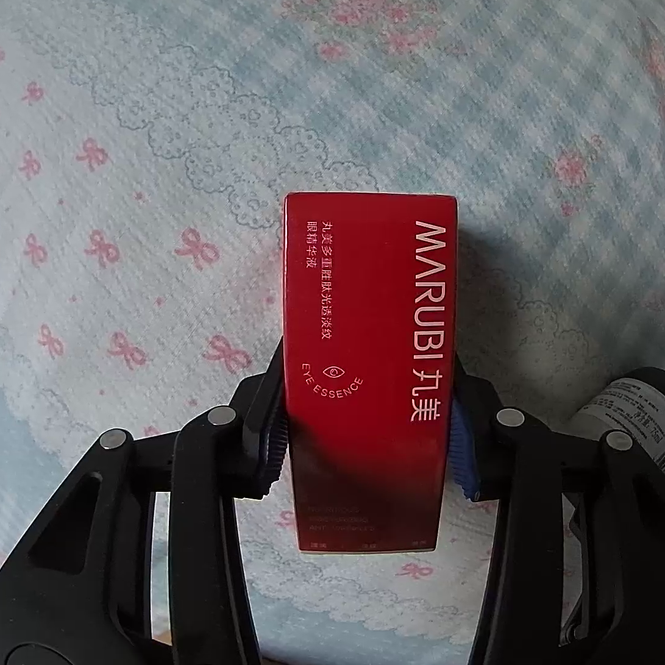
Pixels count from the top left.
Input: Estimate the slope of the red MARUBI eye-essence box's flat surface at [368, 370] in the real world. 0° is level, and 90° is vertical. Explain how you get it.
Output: Normal (right, down, forward): x=-0.04, y=0.20, z=-0.98
Up: x=-0.02, y=0.20, z=-0.98
Result: 1 degree
